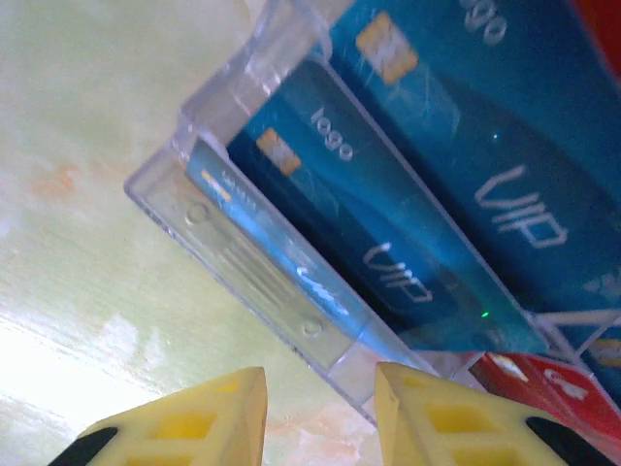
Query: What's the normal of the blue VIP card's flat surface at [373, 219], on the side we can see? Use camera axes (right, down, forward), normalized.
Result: (-0.51, 0.65, -0.57)
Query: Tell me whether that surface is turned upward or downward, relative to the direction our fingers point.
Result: downward
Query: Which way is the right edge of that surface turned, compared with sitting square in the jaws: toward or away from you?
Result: toward me
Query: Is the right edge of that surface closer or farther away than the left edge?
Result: closer
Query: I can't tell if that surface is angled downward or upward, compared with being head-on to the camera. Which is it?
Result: downward
